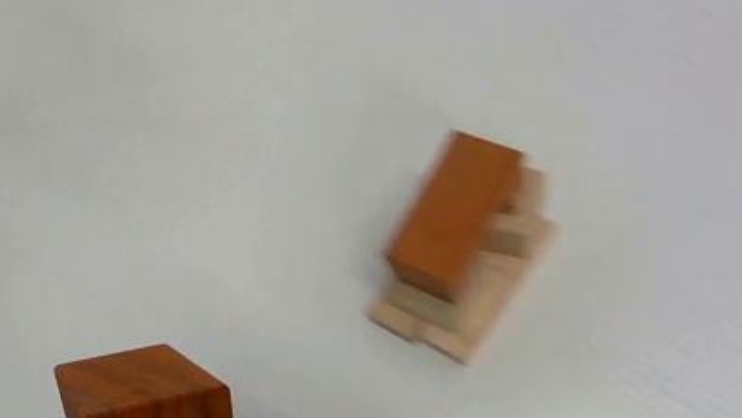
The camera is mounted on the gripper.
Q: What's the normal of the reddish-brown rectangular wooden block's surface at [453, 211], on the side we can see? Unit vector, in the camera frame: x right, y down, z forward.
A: [-0.16, -0.38, -0.91]
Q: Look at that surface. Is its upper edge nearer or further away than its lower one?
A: Further away
